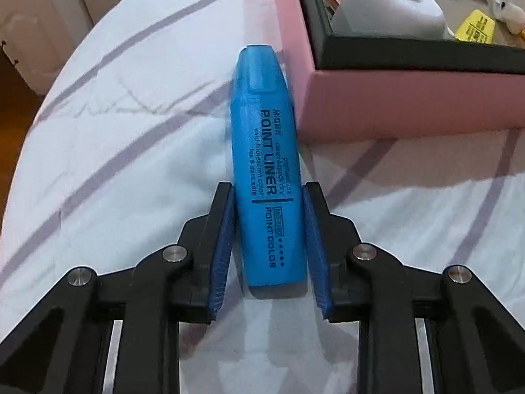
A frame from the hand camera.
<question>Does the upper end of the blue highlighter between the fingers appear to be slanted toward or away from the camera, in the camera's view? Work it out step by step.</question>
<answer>Ends: upper 258,44; lower 276,296
Axis, lower to upper (right, down, forward): x=-0.06, y=-0.99, z=0.14
Result: away from the camera</answer>
